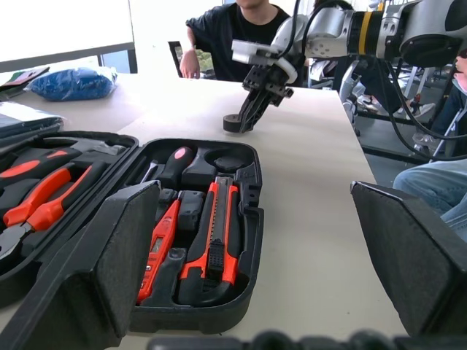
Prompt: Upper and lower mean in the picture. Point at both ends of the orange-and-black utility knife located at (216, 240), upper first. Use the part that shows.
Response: (227, 177) and (204, 308)

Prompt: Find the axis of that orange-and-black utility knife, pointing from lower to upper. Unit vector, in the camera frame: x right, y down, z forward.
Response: x=0.07, y=-0.53, z=0.84

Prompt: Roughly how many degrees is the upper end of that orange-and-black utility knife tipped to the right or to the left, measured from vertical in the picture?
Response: To the right by 10°

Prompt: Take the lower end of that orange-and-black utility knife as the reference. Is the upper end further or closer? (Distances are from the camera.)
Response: Further

